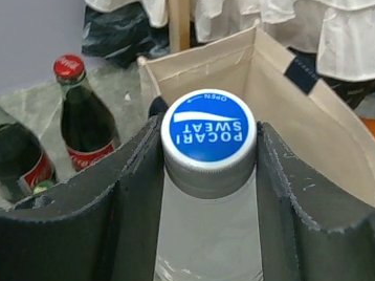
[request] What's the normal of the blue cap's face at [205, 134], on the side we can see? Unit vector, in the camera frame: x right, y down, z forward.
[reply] x=-0.06, y=-0.53, z=-0.85
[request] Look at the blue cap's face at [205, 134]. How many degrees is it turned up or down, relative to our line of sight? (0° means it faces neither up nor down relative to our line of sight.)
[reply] Up by 33°.
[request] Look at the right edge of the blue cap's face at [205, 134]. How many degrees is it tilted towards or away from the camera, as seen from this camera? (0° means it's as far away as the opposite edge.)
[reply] Towards by 2°.
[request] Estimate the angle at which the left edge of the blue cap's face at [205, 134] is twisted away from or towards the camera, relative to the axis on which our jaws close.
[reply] Towards by 1°.
